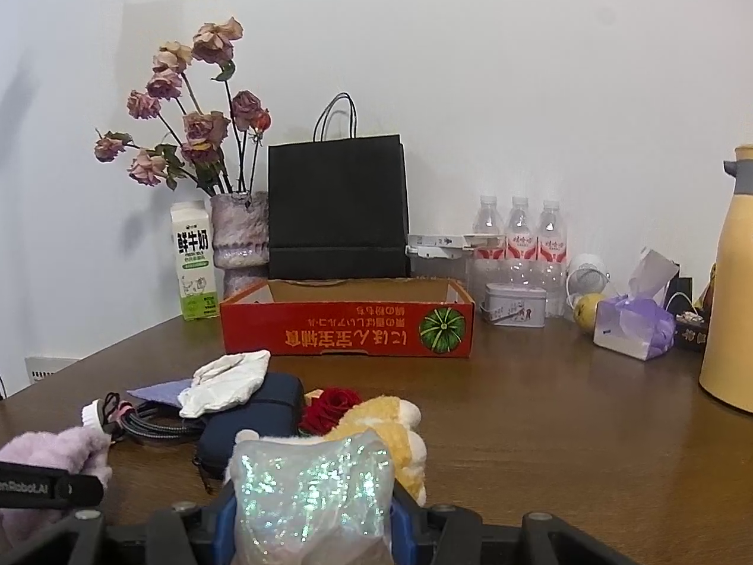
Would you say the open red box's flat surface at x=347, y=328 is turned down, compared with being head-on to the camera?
yes
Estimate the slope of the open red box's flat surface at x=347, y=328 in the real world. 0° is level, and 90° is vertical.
88°
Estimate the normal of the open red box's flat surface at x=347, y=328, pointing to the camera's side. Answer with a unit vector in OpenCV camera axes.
(-0.03, 0.18, -0.98)
